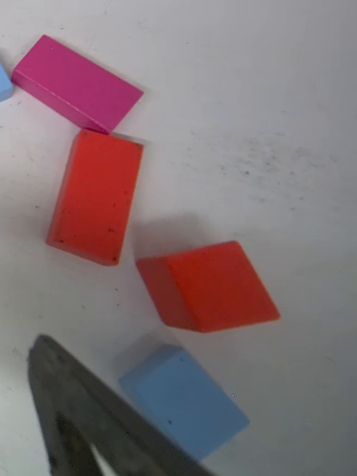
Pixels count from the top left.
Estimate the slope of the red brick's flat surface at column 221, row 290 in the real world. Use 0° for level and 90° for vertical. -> 3°
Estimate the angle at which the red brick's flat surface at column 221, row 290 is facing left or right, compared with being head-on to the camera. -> right by 29°
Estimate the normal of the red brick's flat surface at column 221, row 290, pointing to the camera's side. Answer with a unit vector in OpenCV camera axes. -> [0.44, -0.10, -0.89]
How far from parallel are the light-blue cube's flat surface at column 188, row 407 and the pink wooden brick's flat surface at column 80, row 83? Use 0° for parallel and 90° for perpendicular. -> 3°
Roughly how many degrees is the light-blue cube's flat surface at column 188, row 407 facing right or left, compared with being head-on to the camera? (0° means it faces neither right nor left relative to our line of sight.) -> right by 28°
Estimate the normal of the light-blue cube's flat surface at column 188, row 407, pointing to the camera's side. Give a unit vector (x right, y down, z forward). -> [0.48, -0.15, -0.87]
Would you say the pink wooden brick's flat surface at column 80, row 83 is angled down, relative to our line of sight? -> no
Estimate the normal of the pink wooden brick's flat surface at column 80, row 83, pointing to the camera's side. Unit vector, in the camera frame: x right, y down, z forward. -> [0.43, -0.16, -0.89]
